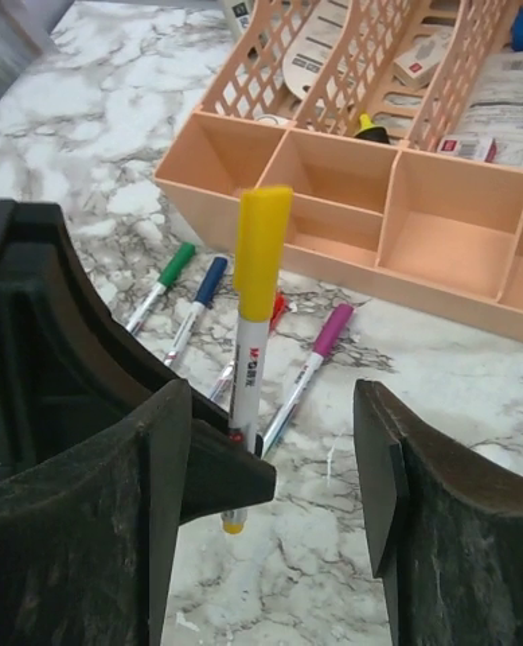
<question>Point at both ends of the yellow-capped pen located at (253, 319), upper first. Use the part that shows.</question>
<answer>(265, 184) and (241, 454)</answer>
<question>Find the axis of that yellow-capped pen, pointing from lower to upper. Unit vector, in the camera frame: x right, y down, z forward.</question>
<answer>[0.08, -0.87, -0.48]</answer>
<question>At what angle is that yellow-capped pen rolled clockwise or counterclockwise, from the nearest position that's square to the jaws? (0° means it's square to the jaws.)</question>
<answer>7 degrees clockwise</answer>
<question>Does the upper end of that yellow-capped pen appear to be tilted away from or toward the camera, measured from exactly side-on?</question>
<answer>Toward the camera</answer>
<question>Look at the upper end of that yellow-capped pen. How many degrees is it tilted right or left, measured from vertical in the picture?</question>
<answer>5 degrees right</answer>
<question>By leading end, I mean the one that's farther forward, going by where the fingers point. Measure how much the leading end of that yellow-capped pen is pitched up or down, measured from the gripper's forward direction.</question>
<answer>68 degrees up</answer>
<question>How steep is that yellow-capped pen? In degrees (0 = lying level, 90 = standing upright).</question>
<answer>47 degrees</answer>
